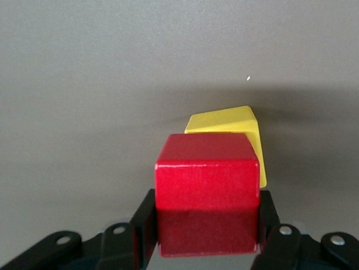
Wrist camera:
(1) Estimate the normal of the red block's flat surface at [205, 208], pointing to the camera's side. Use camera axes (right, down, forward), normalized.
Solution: (-0.15, 0.23, -0.96)
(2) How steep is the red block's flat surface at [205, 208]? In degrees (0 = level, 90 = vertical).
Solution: 4°
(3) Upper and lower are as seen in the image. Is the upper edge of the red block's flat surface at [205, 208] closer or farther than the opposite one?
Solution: closer
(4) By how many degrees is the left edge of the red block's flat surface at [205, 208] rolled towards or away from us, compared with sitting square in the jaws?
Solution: 1° towards us
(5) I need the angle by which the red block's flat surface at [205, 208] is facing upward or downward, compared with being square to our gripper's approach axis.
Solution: 1° downward
